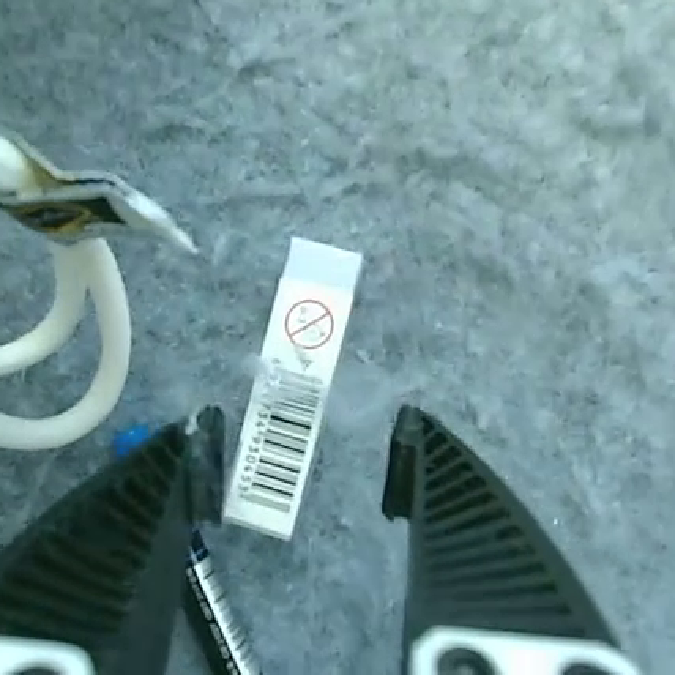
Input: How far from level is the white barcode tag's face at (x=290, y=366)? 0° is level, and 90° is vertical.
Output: 2°
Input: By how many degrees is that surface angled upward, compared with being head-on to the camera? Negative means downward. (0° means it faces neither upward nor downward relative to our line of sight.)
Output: -6
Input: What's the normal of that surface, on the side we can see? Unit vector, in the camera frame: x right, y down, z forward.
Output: (0.03, 0.07, -1.00)
